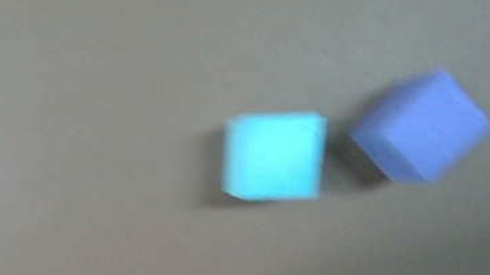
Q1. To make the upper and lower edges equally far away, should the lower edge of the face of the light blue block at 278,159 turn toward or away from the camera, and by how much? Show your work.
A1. Normal (right, down, forward): [0.21, -0.04, -0.98]
Result: 0°

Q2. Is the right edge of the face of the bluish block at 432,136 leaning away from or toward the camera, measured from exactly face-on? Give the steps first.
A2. Normal (right, down, forward): [0.21, -0.04, -0.98]
Result: away

